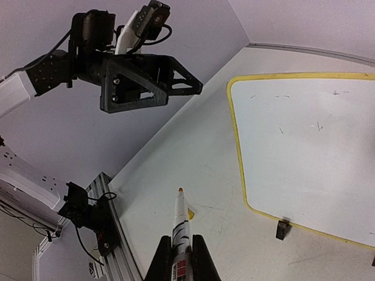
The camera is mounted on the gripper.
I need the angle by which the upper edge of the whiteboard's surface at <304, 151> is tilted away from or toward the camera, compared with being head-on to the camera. 30 degrees toward the camera
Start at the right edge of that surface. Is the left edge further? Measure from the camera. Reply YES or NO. YES
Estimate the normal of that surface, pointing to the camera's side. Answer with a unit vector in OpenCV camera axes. x=-0.70, y=0.45, z=-0.56
